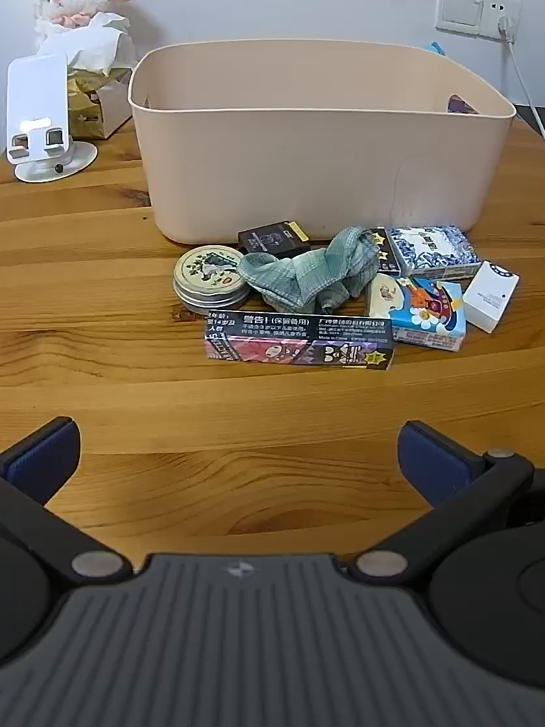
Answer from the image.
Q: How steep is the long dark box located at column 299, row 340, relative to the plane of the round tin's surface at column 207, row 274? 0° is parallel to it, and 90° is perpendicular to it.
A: 0°.
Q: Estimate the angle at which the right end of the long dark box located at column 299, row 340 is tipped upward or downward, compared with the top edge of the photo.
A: Down by 5°.
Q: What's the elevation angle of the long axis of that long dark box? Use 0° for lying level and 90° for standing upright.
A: 1°.
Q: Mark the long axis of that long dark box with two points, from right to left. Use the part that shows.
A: column 394, row 348 and column 204, row 331
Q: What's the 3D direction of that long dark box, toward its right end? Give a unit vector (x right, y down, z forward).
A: [1.00, 0.09, -0.01]
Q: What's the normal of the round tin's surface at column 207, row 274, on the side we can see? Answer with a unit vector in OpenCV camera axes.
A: [0.04, -0.62, -0.78]
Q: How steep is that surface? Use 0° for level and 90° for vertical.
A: 1°.
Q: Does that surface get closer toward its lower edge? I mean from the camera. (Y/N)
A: Y
